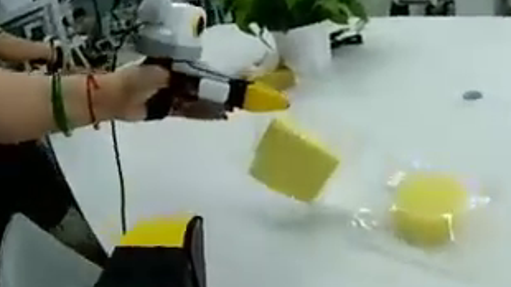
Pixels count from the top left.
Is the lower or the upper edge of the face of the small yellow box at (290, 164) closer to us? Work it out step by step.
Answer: Normal (right, down, forward): x=-0.23, y=0.39, z=-0.89
Result: Upper
